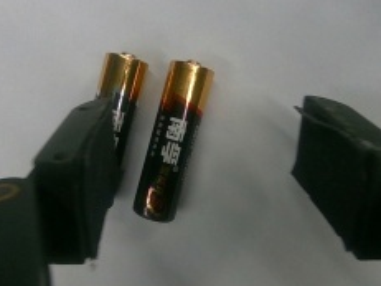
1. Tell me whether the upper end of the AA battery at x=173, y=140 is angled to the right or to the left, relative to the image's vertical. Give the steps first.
Ends: upper x=194, y=61; lower x=151, y=219
Result: To the right
